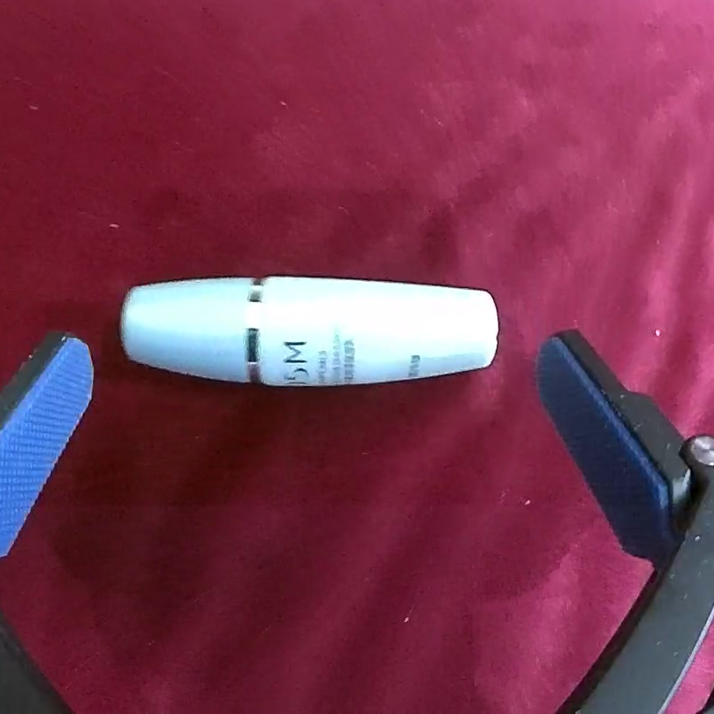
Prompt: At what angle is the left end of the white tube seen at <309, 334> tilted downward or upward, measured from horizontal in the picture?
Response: 0°

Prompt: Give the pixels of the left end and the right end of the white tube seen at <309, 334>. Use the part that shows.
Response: <119, 328> and <499, 327>

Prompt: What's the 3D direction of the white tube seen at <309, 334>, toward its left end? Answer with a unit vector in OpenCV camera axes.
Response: [-1.00, 0.02, -0.07]

